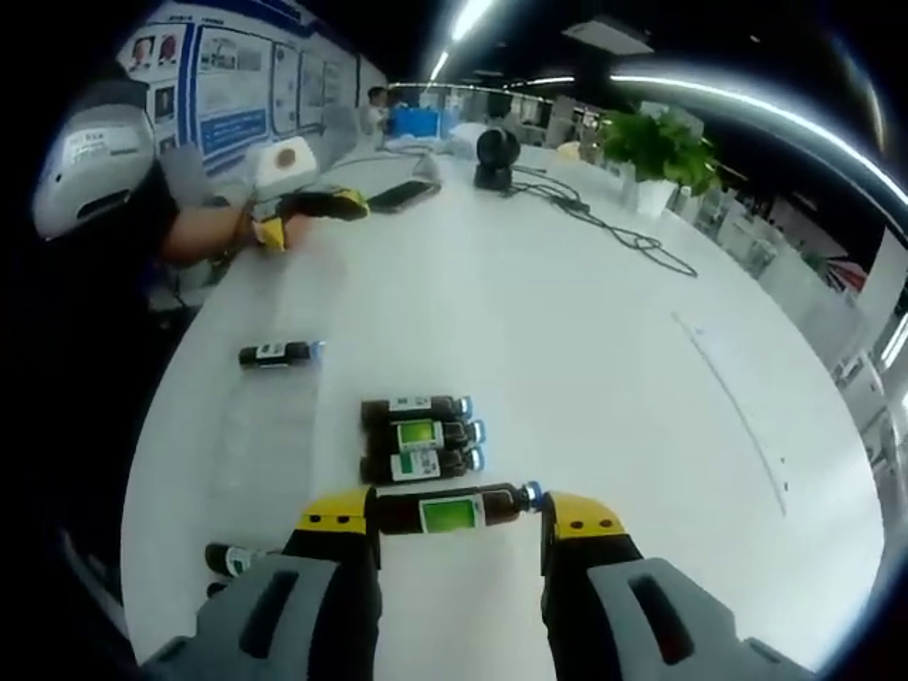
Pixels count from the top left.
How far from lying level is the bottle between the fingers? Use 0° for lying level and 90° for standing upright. 1 degree
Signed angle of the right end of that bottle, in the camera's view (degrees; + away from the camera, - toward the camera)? 7
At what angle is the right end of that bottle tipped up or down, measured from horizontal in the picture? up by 8 degrees
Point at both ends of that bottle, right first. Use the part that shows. <541, 495> and <374, 517>
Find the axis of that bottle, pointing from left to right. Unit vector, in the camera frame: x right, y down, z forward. [0.99, -0.05, 0.15]
